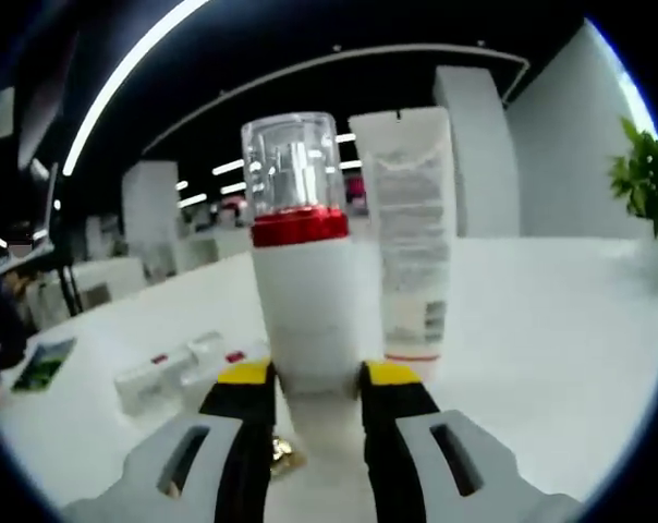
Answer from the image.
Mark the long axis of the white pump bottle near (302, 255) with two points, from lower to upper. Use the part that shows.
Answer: (327, 395) and (282, 114)
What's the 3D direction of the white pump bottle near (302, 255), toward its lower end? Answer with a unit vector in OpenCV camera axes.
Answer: x=0.14, y=0.98, z=0.16
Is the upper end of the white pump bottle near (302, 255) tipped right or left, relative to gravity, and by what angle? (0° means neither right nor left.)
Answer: 2 degrees left
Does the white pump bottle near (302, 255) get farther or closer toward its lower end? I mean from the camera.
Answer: Farther
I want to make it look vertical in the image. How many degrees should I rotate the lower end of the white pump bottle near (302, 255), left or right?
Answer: Turn it 9 degrees left
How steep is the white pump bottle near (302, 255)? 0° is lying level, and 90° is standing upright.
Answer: 86 degrees
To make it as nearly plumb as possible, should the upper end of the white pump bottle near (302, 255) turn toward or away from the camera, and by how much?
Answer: Turn it 3 degrees toward the camera
